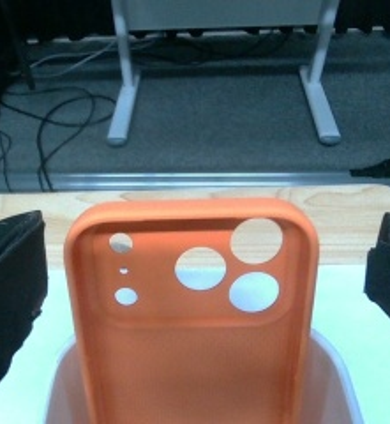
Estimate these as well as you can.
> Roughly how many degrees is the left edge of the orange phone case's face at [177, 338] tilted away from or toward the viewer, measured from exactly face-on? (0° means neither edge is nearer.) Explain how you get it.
Normal (right, down, forward): x=0.05, y=0.33, z=-0.94
Result: 0 degrees.
